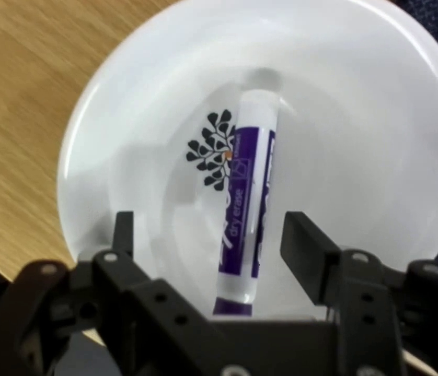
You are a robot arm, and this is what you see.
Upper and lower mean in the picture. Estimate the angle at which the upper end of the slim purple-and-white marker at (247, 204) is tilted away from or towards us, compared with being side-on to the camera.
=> Away by 7°.
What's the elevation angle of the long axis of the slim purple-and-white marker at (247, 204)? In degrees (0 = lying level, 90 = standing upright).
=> 28°.
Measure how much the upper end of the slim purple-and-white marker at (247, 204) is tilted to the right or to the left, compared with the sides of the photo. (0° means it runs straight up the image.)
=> Right by 7°.
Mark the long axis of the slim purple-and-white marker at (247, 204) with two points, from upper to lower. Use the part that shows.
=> (261, 90) and (234, 318)
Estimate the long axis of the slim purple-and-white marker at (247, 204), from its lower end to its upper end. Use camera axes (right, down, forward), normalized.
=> x=0.12, y=-0.98, z=0.14
